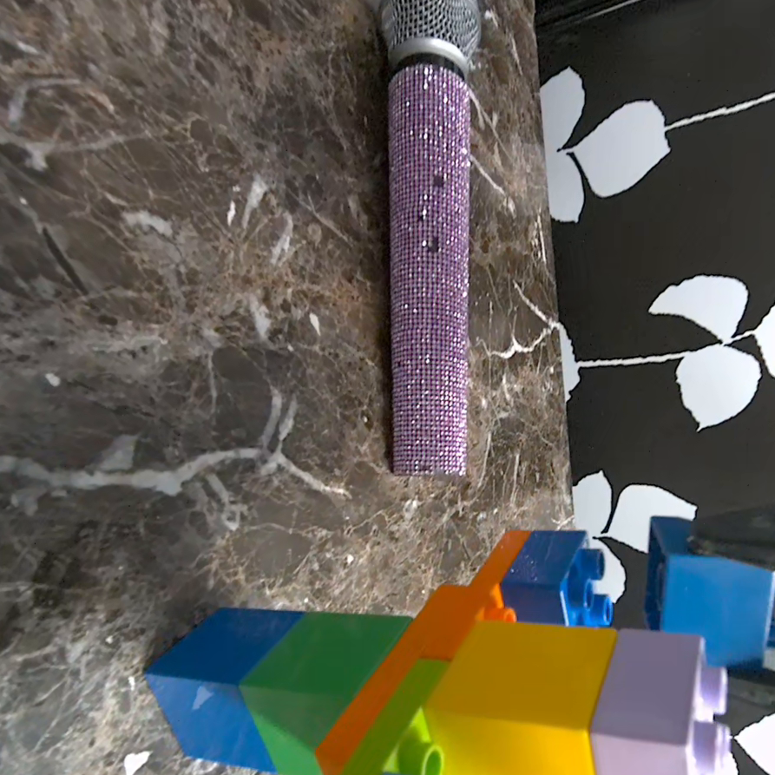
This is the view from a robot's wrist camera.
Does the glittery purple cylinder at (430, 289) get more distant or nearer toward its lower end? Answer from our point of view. Nearer.
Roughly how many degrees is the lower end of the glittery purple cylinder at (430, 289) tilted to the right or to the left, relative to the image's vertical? 1° right.
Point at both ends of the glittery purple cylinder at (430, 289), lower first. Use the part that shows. (433, 474) and (426, 64)
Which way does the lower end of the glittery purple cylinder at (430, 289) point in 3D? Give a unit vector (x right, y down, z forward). (0.00, 0.99, -0.16)
